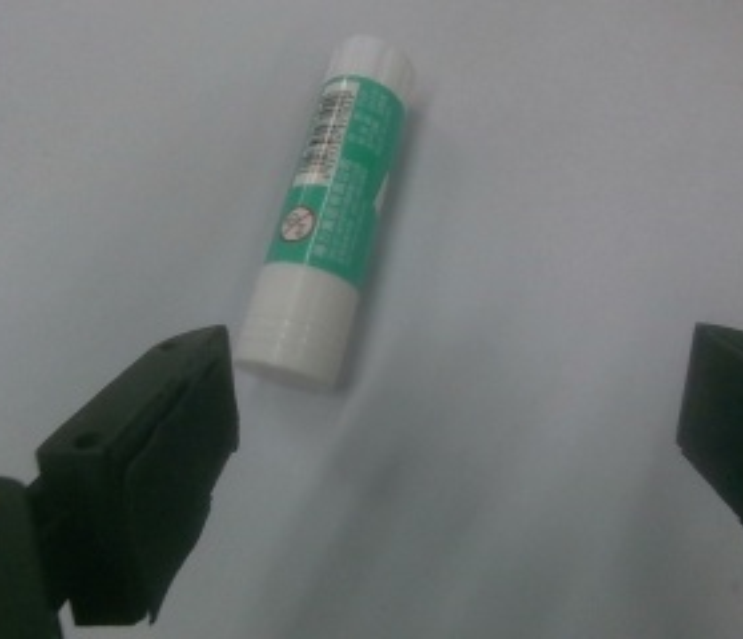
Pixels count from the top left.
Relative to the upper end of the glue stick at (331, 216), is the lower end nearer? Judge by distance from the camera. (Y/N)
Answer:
Y
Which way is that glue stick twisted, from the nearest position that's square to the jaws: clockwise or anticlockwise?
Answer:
clockwise
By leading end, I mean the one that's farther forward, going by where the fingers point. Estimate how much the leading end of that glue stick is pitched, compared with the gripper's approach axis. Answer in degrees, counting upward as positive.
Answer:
58
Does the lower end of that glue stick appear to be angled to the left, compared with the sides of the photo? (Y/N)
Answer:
Y
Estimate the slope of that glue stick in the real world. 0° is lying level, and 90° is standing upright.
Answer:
2 deg
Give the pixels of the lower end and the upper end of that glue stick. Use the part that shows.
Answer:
(286, 380) and (380, 40)
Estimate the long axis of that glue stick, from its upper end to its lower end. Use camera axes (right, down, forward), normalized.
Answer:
x=-0.23, y=0.94, z=-0.24
